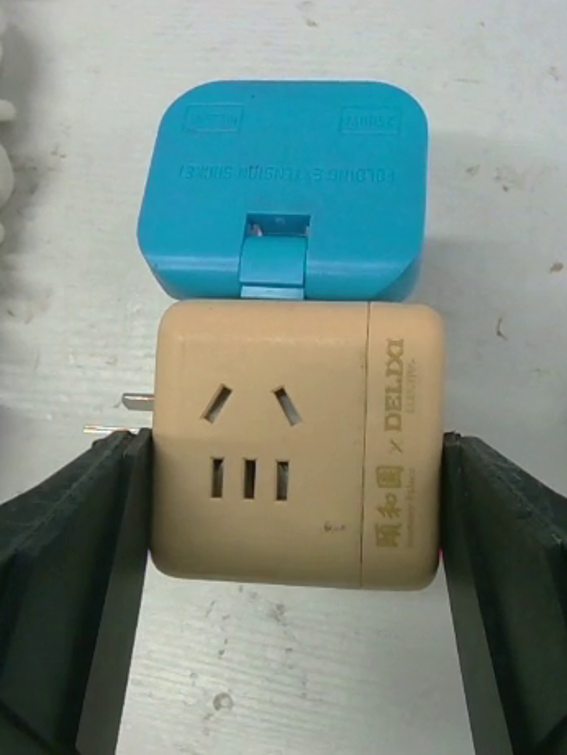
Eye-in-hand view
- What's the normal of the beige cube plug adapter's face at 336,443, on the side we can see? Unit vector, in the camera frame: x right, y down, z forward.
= x=-0.15, y=-0.01, z=-0.99
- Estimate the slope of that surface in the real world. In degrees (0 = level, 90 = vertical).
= 8 degrees
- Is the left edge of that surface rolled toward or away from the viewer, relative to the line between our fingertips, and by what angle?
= 7 degrees away
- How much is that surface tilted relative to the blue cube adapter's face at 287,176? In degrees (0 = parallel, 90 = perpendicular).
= 22 degrees
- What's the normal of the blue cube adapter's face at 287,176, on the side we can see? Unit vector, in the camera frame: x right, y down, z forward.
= x=-0.13, y=-0.38, z=-0.92
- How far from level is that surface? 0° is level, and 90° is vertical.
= 14 degrees
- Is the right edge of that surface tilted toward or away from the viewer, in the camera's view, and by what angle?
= 9 degrees toward
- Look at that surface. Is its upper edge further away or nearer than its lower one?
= further away
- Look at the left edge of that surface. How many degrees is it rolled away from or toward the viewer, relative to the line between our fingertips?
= 6 degrees away
